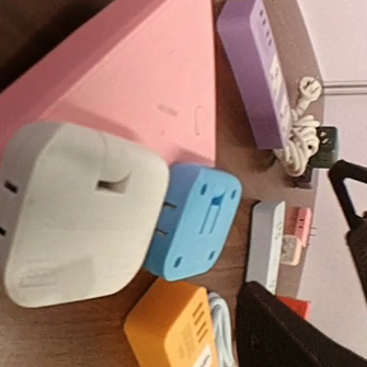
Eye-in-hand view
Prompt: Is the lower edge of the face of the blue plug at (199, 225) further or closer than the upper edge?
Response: Further.

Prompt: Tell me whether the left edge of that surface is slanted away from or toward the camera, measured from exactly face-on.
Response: Toward.

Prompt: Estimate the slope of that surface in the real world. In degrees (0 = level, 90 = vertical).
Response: 11 degrees.

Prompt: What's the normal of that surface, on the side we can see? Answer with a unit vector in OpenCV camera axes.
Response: [0.83, 0.29, -0.48]

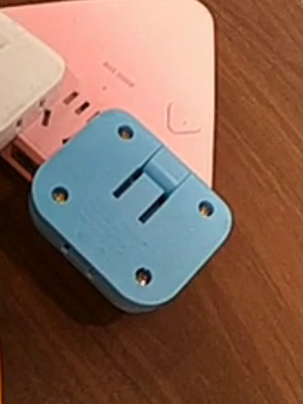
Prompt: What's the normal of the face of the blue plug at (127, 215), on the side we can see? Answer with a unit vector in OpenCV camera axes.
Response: [0.27, -0.36, -0.89]

